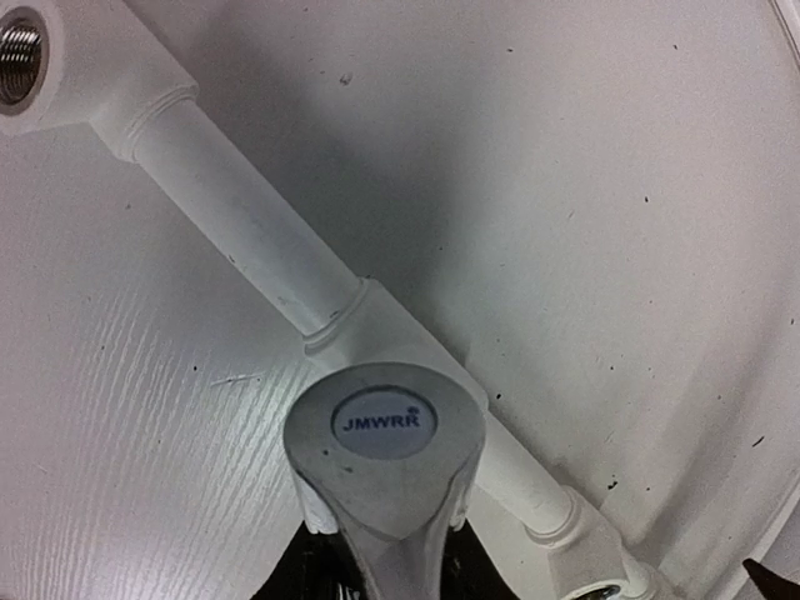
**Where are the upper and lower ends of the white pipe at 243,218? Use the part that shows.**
151,118 and 337,316

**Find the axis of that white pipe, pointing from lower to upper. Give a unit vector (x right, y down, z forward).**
x=-0.64, y=-0.70, z=-0.33

